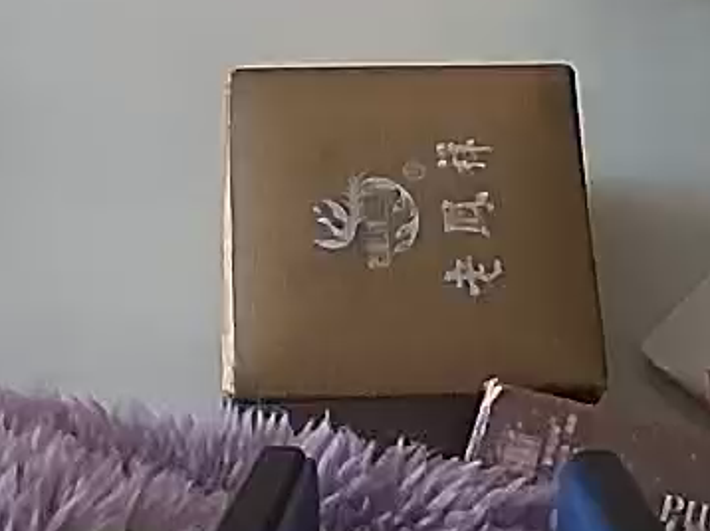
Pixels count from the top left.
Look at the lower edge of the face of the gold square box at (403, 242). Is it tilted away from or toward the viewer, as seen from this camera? Toward.
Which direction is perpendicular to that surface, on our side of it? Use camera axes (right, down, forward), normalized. [-0.03, -0.40, -0.91]
